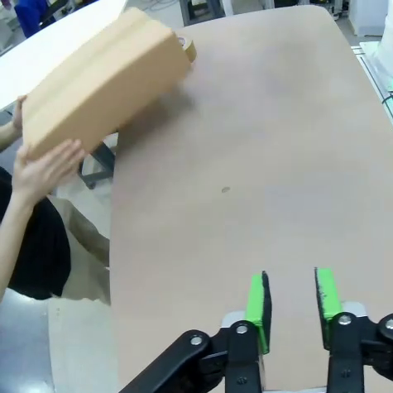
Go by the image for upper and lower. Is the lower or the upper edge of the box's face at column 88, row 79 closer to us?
lower
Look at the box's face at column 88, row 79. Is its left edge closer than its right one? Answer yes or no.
no
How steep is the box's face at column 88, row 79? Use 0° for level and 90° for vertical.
4 deg
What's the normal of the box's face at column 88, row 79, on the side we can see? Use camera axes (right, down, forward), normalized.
[-0.37, -0.38, -0.85]
